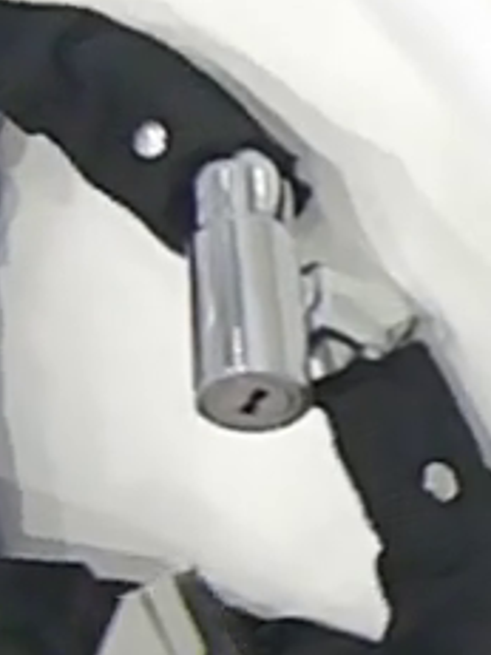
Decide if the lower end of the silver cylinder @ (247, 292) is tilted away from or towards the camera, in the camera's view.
Towards
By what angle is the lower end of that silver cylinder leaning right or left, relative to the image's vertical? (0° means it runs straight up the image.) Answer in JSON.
{"direction": "right", "degrees": 6}
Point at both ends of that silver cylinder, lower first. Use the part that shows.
(260, 430) and (233, 151)
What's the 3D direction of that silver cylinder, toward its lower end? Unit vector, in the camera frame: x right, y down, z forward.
[0.05, 0.81, -0.59]
